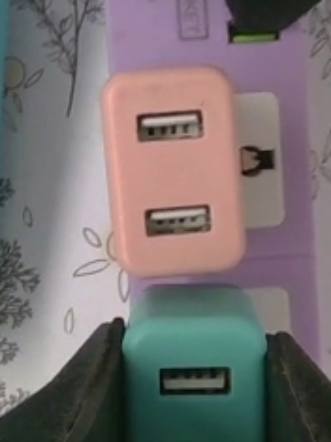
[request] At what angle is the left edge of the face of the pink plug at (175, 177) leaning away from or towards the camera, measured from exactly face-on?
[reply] 0 deg
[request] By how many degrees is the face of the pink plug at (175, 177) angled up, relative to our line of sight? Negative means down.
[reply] -1
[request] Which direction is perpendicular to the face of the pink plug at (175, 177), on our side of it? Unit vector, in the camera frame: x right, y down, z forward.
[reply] (-0.02, 0.08, -1.00)
